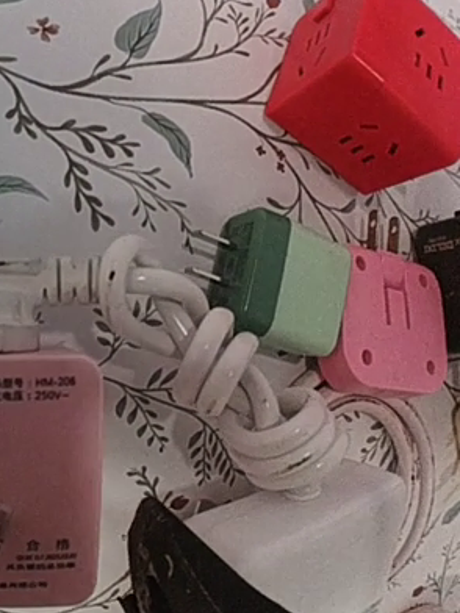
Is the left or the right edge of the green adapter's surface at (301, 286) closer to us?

The left edge.

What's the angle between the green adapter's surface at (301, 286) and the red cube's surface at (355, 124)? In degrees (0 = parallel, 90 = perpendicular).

88 degrees.

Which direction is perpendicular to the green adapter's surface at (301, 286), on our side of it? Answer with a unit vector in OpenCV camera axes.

[0.50, -0.01, -0.87]

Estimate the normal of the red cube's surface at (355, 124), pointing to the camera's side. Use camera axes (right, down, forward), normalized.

[-0.43, 0.85, -0.29]

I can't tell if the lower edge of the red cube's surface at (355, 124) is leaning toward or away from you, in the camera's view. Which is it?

Away from me.

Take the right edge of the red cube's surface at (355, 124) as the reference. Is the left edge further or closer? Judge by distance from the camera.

Further.

